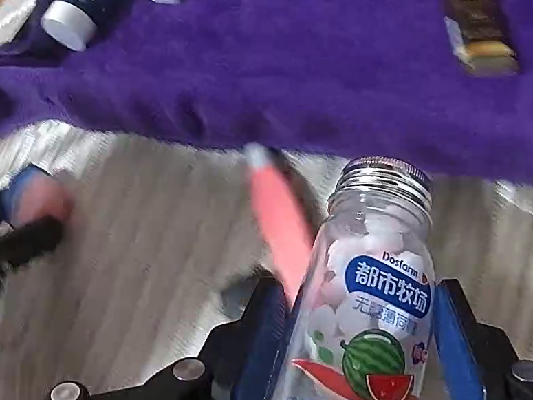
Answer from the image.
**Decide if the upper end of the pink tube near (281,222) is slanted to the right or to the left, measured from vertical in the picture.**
left

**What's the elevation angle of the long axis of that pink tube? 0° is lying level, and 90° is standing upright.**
1°

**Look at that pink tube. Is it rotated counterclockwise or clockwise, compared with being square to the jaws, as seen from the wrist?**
CCW

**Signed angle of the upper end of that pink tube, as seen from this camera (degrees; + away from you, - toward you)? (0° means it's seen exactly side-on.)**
25

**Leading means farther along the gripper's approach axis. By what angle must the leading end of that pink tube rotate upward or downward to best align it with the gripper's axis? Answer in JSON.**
{"turn": "down", "degrees": 47}

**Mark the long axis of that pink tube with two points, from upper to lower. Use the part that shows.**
(258,144) and (305,299)

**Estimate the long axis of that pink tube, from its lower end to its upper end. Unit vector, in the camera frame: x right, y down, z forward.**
[-0.24, -0.85, 0.47]

